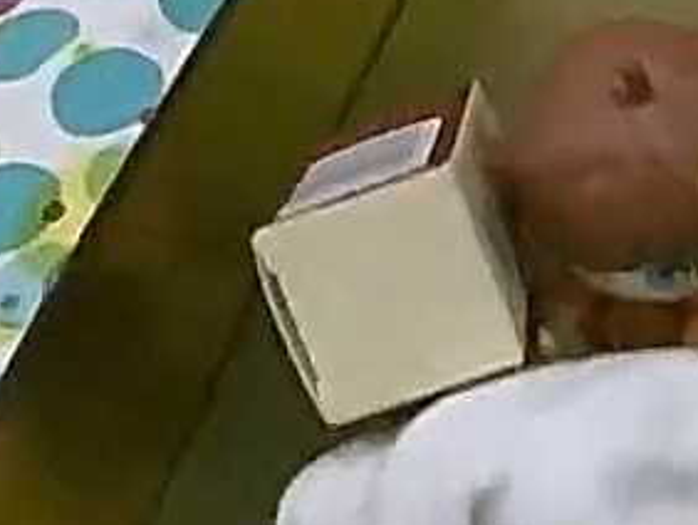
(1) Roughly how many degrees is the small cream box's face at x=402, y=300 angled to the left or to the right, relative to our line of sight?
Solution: 8° left.
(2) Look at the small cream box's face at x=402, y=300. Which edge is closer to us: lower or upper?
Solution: Upper.
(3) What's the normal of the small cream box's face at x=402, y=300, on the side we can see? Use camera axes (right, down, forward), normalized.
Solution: (-0.17, 0.26, -0.95)
